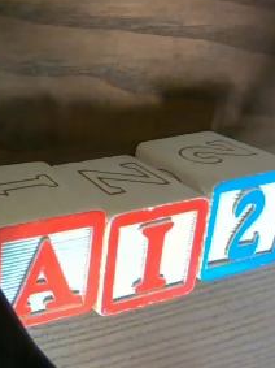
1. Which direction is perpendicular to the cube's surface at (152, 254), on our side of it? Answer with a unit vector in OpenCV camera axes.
x=0.60, y=0.40, z=-0.69
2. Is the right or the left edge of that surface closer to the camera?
The left edge
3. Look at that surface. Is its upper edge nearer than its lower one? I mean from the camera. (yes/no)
Yes
